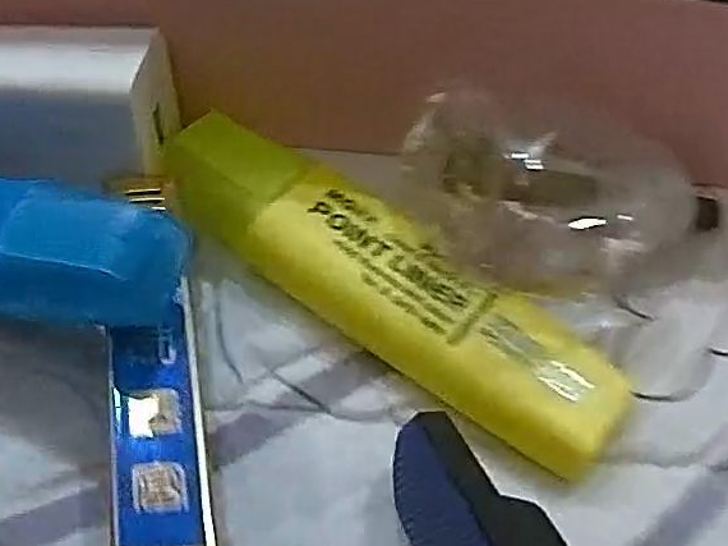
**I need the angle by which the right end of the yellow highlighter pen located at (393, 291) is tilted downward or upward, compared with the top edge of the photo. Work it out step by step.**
Ends: right (610, 445); left (170, 140)
Result: 35° down.

